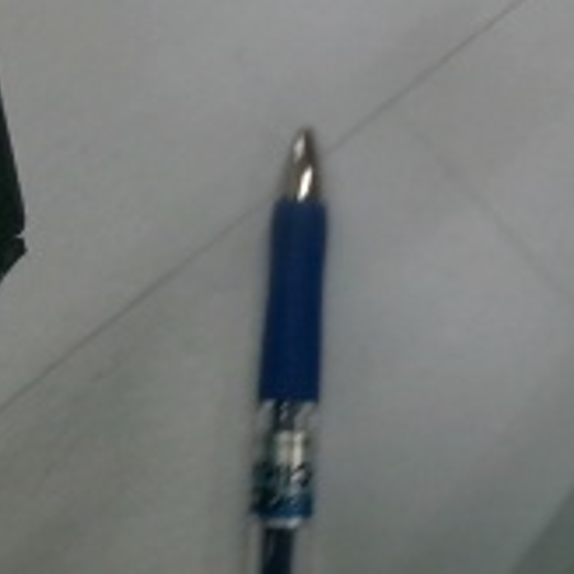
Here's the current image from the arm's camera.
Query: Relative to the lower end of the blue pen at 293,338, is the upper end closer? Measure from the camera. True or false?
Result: False.
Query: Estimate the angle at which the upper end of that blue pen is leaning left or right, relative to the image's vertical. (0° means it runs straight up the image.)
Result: Right by 3°.
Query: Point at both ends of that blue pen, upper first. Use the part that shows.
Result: 303,130 and 280,572
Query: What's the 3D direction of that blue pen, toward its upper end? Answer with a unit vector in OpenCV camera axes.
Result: [0.05, -0.98, 0.21]
